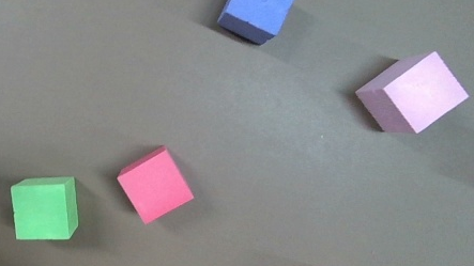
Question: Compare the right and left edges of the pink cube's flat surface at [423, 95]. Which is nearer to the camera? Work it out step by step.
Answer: Normal (right, down, forward): x=0.19, y=0.03, z=-0.98
Result: Left.

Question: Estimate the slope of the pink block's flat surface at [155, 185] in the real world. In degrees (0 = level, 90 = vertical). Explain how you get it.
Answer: Normal (right, down, forward): x=0.18, y=0.03, z=-0.98
Up: x=0.20, y=0.03, z=-0.98
Result: 1°.

